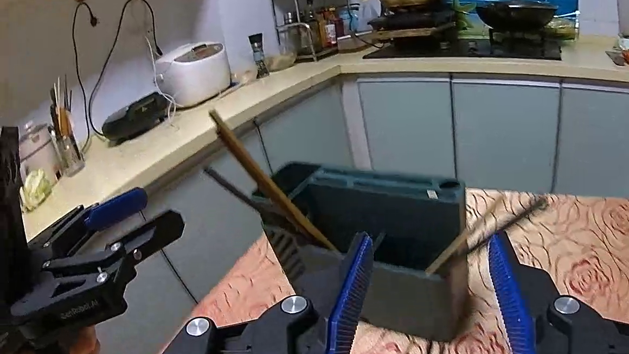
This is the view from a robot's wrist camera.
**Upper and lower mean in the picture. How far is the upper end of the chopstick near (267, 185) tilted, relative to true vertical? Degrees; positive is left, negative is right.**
22

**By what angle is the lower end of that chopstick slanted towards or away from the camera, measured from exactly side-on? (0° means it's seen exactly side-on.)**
25 deg away

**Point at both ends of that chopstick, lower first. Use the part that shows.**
(334, 252) and (207, 113)

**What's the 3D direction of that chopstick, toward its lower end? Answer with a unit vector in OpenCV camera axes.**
[0.58, 0.68, 0.46]

